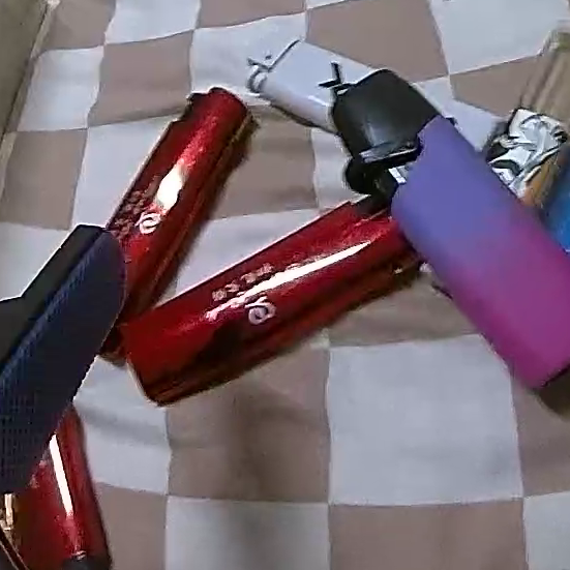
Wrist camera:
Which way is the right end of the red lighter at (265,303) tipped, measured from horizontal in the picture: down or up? up
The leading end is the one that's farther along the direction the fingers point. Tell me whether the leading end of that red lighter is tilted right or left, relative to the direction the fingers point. right
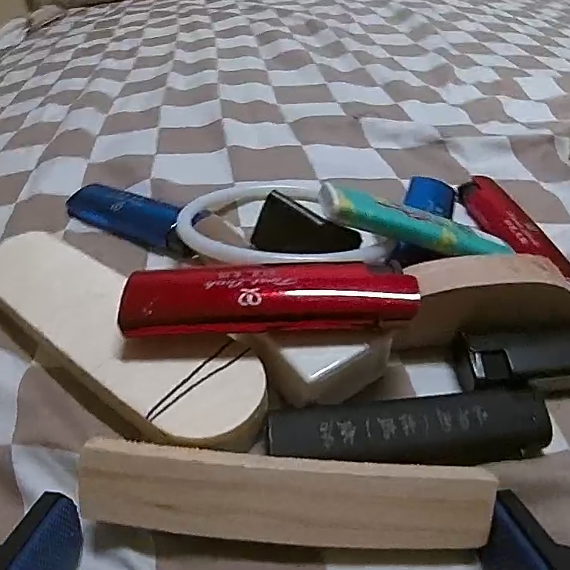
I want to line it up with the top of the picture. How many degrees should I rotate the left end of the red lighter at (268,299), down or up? turn it 2 deg up
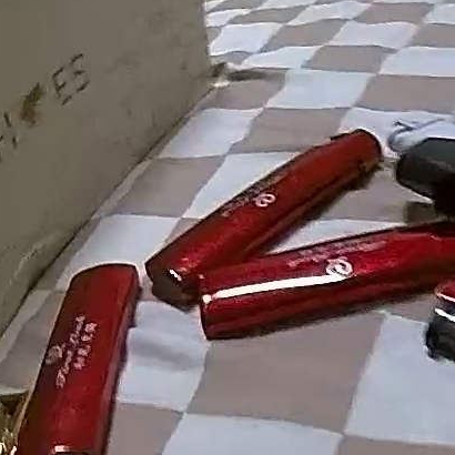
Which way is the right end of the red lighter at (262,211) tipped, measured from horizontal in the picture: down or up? up
